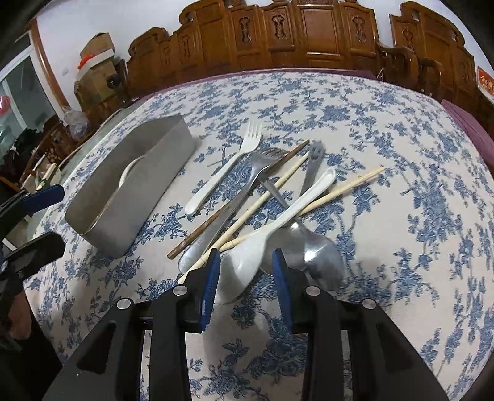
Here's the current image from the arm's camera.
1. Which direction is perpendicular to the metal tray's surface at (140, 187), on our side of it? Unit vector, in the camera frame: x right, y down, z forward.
(0.92, 0.14, -0.38)
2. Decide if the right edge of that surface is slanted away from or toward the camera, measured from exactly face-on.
Away from the camera
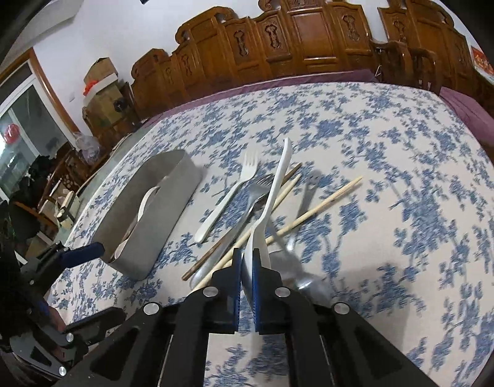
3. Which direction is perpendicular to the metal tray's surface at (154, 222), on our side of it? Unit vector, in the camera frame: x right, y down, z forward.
(0.89, 0.02, -0.46)
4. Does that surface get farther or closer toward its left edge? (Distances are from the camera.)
Closer
